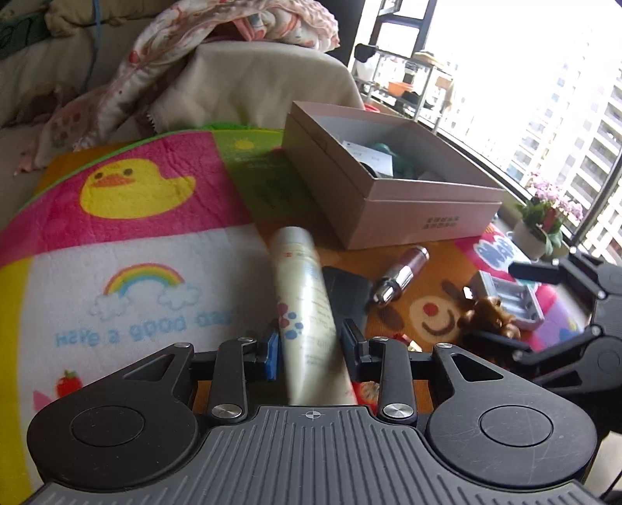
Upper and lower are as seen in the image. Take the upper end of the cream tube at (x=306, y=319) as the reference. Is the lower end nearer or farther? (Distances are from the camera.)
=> nearer
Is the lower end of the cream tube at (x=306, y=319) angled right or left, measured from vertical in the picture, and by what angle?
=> right by 10 deg
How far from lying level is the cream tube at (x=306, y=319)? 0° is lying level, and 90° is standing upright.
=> 2 deg
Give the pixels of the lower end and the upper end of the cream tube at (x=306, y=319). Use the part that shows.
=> (x=323, y=410) and (x=290, y=226)
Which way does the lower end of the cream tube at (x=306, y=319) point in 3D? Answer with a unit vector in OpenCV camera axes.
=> (0.16, 0.66, -0.74)
